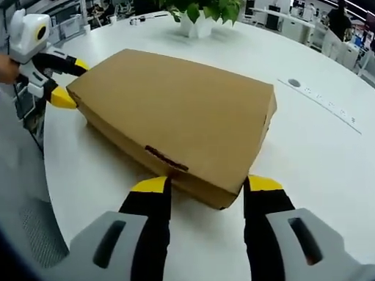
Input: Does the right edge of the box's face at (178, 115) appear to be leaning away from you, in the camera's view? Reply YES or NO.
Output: NO
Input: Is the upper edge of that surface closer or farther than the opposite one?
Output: Farther.
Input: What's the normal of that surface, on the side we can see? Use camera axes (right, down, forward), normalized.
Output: x=-0.08, y=-0.56, z=-0.82
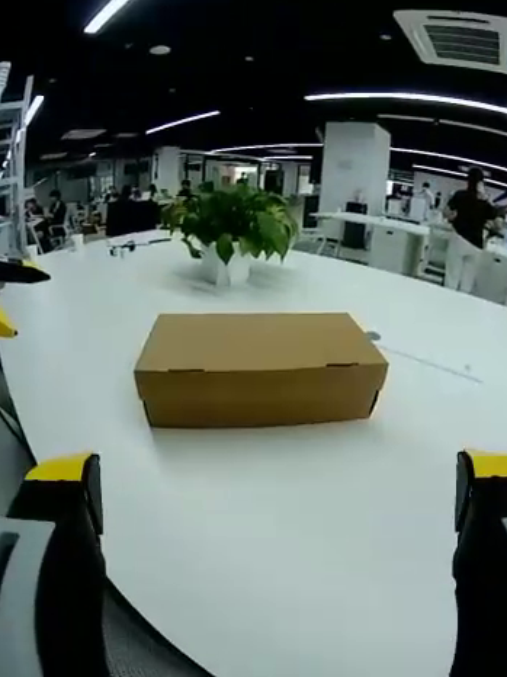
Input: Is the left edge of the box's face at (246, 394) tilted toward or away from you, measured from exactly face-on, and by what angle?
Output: 4 degrees toward.
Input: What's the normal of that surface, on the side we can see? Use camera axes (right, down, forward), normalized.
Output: x=0.07, y=0.51, z=-0.86
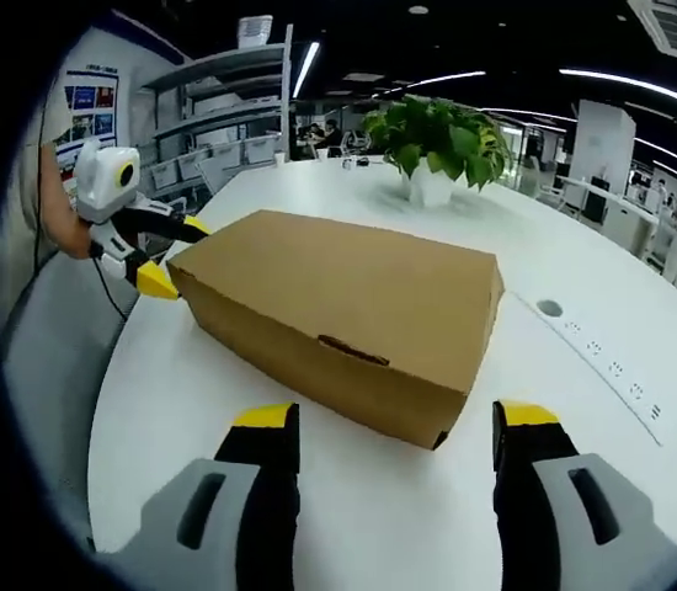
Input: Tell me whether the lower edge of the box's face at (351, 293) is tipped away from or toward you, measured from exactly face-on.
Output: Toward.
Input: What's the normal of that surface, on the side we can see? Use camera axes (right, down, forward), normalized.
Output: x=-0.10, y=-0.79, z=-0.60
